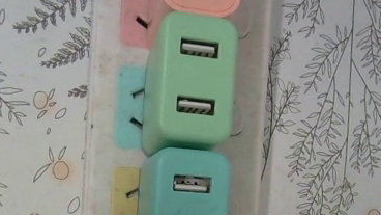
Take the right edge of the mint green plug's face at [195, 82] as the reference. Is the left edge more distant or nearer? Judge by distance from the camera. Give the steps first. Normal (right, down, forward): x=0.20, y=-0.27, z=-0.94
Result: Nearer
